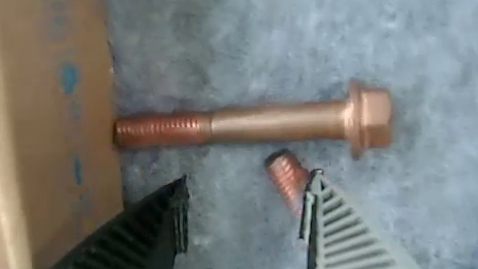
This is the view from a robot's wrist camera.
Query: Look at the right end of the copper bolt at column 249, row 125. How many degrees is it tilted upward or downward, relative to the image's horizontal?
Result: 4° upward
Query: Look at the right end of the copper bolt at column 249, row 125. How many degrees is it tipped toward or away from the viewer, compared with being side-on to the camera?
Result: 15° toward the viewer
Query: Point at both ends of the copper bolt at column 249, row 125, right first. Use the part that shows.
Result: column 393, row 115 and column 113, row 135
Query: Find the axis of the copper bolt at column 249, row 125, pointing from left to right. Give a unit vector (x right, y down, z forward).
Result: x=0.96, y=-0.06, z=-0.26
